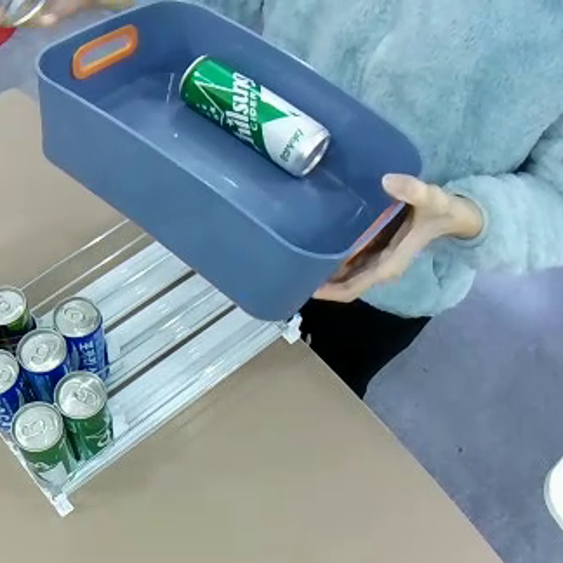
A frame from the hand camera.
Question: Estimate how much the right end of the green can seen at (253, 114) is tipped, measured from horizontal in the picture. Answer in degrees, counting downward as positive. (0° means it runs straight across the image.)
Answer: 33

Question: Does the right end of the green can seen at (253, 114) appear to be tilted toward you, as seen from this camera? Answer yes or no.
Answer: yes

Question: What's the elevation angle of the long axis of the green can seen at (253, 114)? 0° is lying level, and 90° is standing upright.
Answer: 2 degrees

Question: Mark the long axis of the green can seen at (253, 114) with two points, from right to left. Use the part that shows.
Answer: (320, 160) and (185, 72)

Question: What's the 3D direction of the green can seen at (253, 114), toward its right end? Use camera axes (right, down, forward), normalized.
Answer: [0.76, 0.62, -0.21]

